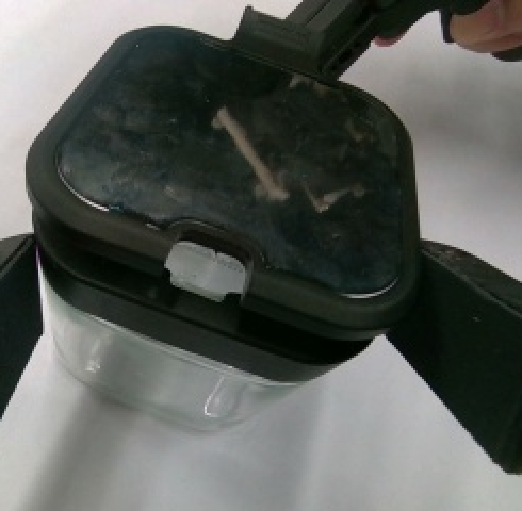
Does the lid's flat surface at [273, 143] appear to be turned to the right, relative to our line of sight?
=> yes
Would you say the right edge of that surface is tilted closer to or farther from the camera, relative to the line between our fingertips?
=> farther
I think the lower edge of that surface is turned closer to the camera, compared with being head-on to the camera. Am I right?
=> yes
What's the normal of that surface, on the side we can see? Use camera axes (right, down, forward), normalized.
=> x=0.33, y=-0.44, z=-0.84
